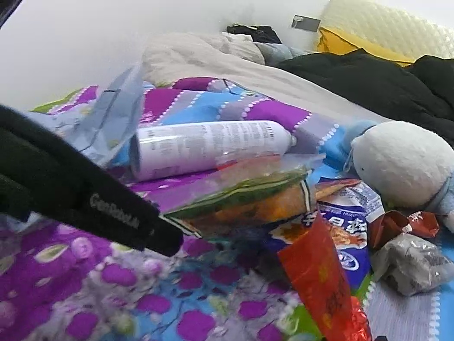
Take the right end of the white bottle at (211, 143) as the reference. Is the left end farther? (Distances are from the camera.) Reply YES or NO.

NO

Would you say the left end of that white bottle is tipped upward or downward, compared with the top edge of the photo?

downward

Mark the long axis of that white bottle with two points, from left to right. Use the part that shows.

(130, 159) and (295, 135)

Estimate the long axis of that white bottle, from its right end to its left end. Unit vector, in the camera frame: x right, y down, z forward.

[-0.87, 0.14, -0.47]

